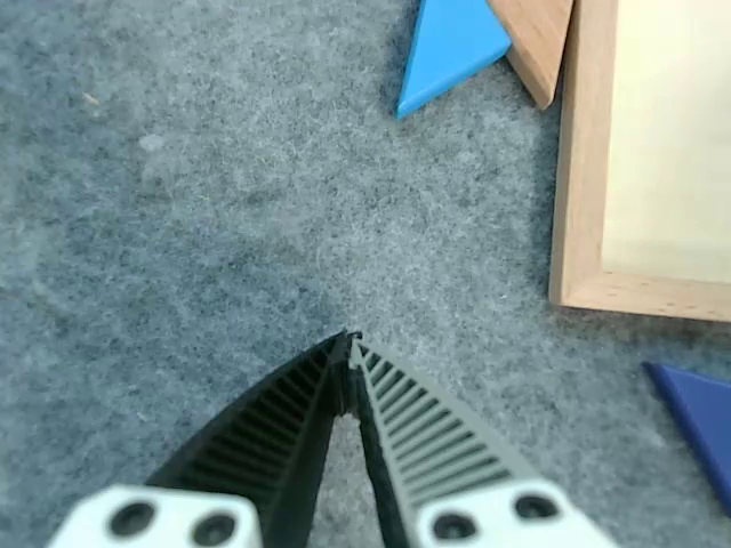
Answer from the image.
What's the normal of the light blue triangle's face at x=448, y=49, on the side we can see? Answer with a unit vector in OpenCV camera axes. x=0.03, y=-0.01, z=-1.00
